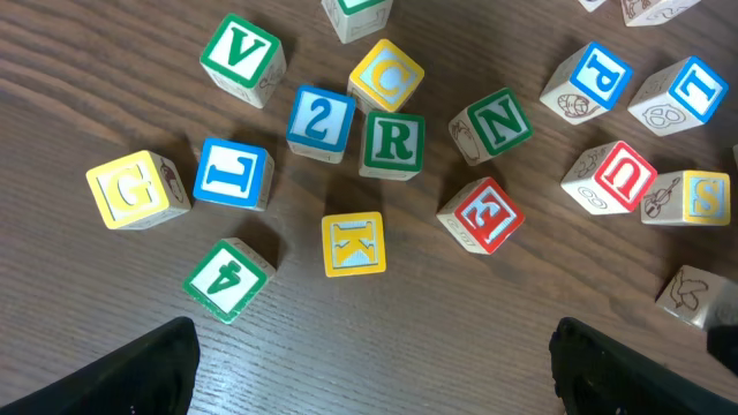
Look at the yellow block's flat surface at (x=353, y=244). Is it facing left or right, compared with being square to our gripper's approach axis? Right
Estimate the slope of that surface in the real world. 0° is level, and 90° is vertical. 1 degree
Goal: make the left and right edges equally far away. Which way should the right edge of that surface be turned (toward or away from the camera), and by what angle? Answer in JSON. {"turn": "toward", "degrees": 5}
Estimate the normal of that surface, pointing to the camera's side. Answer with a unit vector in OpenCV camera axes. [0.12, -0.07, -0.99]
